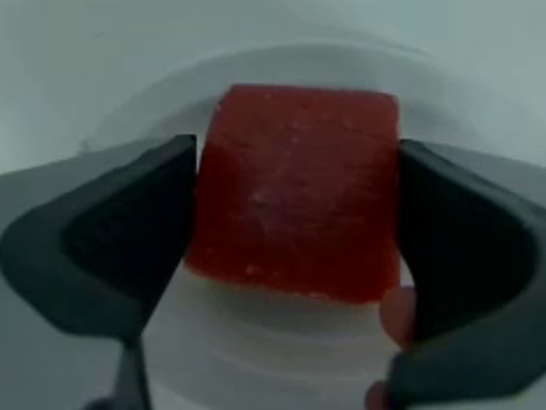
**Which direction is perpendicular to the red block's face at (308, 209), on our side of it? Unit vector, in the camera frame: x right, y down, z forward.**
(-0.10, 0.22, -0.97)

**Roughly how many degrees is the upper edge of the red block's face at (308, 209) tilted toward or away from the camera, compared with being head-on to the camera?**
14 deg toward the camera.

